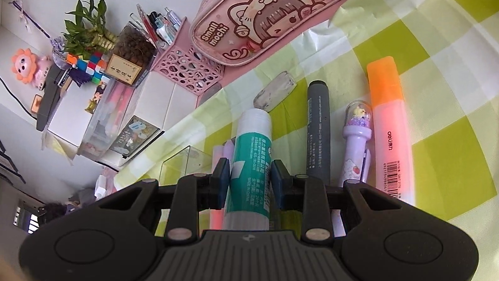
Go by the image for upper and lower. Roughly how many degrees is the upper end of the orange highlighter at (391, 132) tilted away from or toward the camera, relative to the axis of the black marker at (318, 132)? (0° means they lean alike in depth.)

toward the camera by 6°

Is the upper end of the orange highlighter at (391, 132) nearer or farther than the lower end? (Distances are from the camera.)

farther

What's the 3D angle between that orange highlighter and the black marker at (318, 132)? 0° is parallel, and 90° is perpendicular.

8°

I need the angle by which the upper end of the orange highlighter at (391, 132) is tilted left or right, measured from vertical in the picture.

left by 6°

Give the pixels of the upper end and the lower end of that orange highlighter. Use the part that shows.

(378, 58) and (394, 207)

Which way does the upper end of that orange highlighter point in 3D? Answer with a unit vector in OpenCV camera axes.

(0.17, -0.91, 0.38)

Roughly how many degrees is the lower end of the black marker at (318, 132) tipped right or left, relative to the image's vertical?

right by 1°

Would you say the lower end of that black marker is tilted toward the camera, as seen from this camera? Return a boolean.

true

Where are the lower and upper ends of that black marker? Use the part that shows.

(318, 185) and (316, 80)

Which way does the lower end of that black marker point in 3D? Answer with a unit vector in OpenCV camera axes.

(-0.15, 0.85, -0.50)

